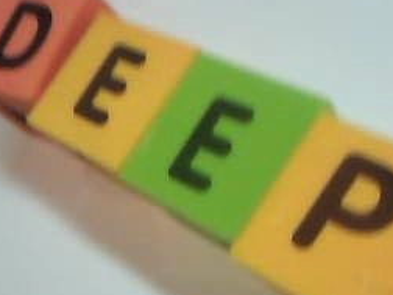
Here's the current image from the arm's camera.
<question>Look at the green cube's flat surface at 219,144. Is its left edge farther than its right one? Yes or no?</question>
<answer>yes</answer>
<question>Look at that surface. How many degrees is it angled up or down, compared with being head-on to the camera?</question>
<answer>30 degrees up</answer>
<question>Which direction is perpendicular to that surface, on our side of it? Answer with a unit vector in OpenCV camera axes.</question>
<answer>(-0.43, -0.45, -0.78)</answer>
